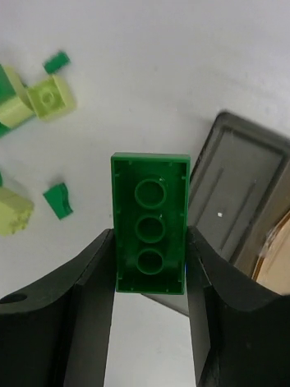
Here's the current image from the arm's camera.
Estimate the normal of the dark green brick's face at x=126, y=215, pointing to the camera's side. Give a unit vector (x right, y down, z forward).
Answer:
(-0.05, 0.26, -0.96)
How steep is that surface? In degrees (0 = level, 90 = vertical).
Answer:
10 degrees.
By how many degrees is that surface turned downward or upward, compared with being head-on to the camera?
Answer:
19 degrees downward.
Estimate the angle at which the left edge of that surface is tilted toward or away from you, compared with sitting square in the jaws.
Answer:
1 degree toward me.
